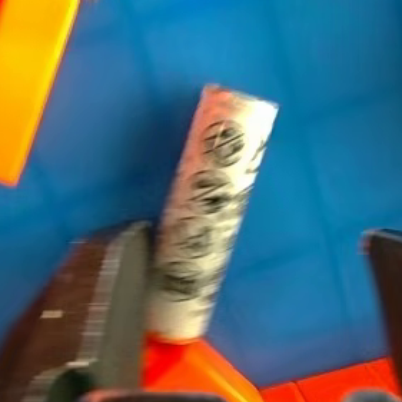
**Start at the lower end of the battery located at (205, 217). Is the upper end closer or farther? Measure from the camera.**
Closer.

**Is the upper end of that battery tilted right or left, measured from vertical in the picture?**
Right.

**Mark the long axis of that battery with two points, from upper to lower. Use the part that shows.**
(243, 94) and (168, 340)

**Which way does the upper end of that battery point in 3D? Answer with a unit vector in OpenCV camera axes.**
x=0.27, y=-0.90, z=-0.35

